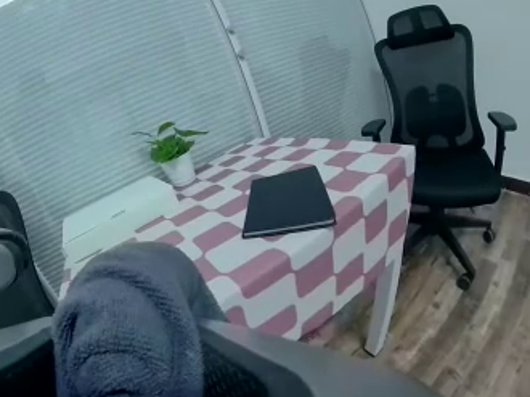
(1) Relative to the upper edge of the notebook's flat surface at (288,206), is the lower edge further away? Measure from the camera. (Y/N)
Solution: N
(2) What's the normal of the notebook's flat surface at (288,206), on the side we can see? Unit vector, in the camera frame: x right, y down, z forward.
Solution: x=-0.23, y=-0.85, z=-0.46
